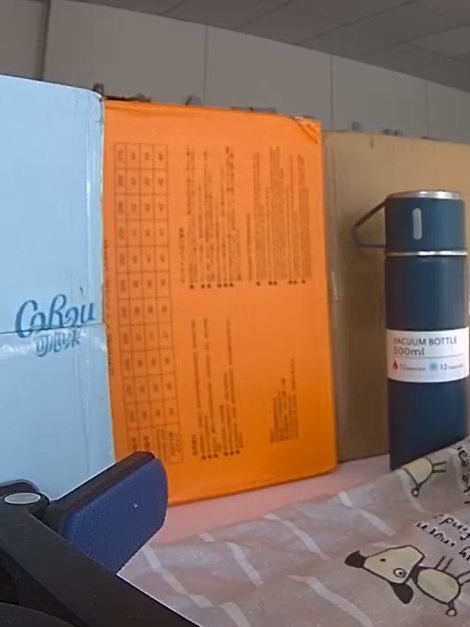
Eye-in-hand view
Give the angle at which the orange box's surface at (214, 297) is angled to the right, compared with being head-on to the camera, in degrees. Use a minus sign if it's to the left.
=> 22
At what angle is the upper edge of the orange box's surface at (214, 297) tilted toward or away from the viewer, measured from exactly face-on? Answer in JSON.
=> {"direction": "none", "degrees": 0}
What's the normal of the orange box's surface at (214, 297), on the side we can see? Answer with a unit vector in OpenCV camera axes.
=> [0.40, 0.02, -0.91]
